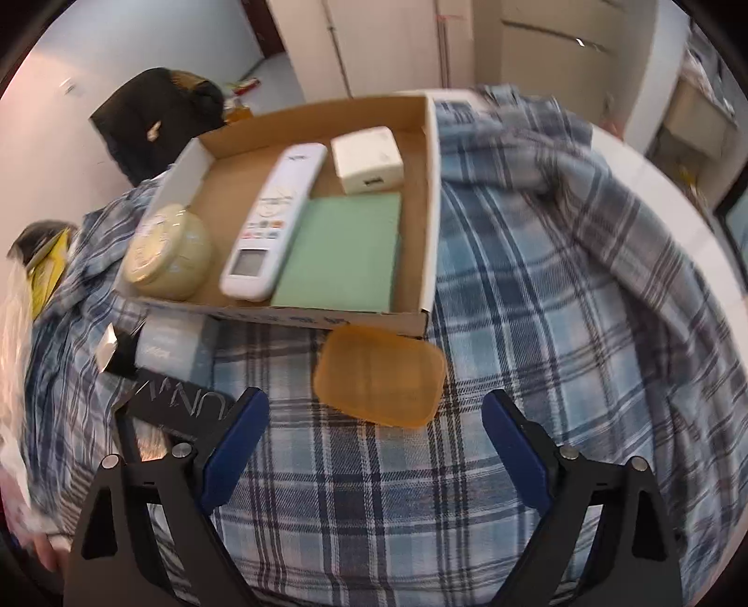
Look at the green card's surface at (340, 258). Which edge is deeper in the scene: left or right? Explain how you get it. Normal (right, down, forward): [-0.17, -0.45, -0.88]
Result: The left edge.
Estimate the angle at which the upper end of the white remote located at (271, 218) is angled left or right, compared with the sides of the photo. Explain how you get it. Ends: upper (309, 138); lower (241, 301)
Result: 22 degrees right.
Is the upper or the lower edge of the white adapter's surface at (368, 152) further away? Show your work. Normal (right, down, forward): [-0.17, -0.32, -0.93]
Result: The upper edge.
